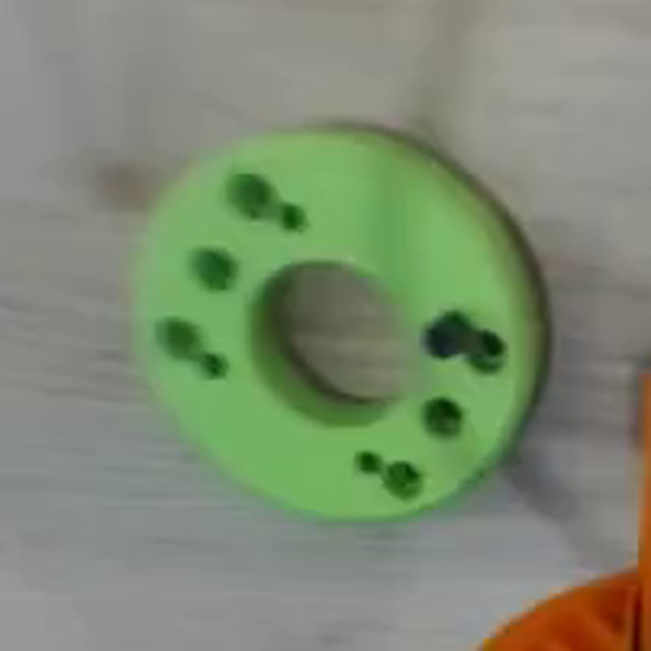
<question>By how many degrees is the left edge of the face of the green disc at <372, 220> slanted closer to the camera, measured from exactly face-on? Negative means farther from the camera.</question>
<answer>-17</answer>
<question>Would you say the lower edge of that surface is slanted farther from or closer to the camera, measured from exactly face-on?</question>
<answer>Farther</answer>
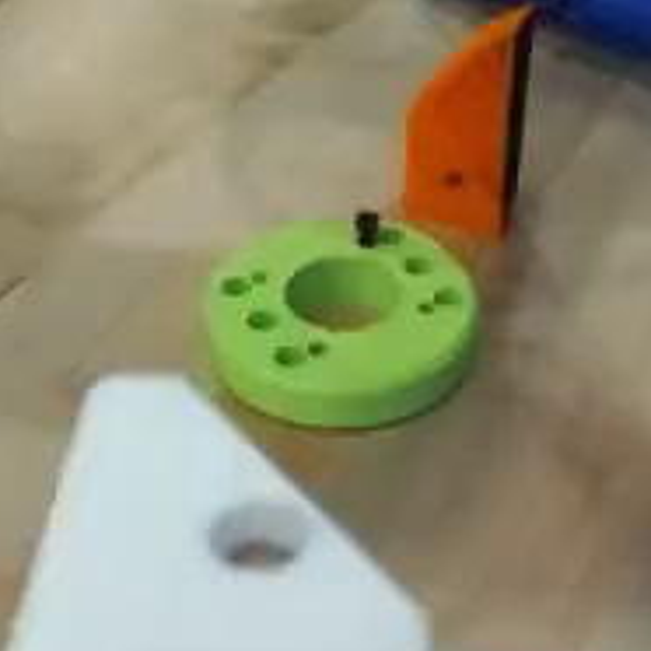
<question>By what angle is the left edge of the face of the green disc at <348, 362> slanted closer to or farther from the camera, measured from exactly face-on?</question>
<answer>0 degrees</answer>
